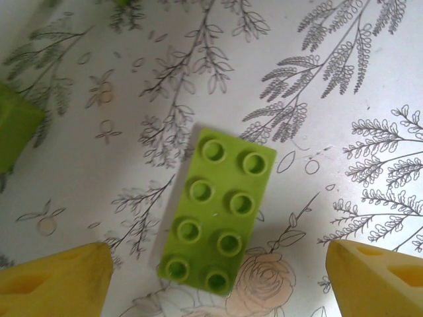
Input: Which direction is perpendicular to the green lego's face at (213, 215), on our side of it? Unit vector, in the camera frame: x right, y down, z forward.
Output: x=-0.04, y=0.02, z=-1.00
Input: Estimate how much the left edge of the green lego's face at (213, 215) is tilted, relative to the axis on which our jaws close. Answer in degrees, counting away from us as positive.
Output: 1
